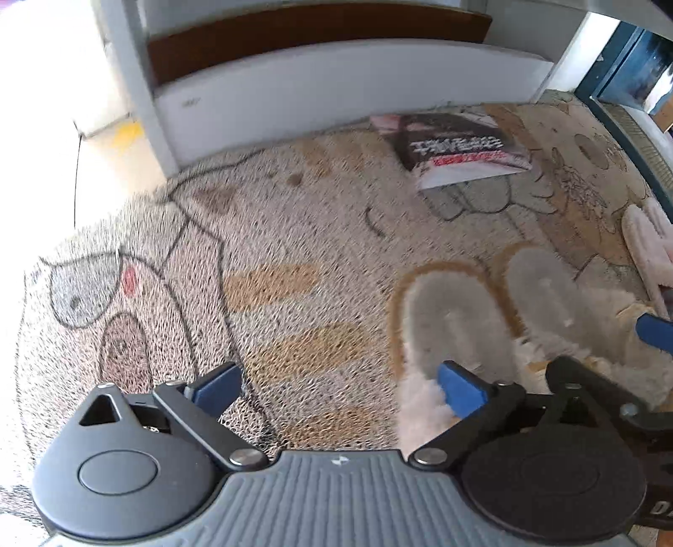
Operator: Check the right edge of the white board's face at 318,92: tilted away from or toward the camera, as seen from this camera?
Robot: Away from the camera
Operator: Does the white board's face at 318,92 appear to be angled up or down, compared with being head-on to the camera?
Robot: Down
